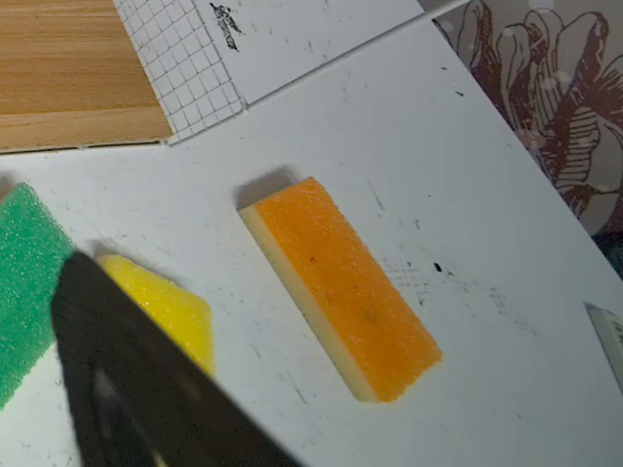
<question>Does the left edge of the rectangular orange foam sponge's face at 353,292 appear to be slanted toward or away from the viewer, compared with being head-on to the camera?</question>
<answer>toward the viewer</answer>
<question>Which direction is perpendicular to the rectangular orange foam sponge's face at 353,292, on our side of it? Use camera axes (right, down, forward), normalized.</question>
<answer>(0.72, -0.29, -0.64)</answer>
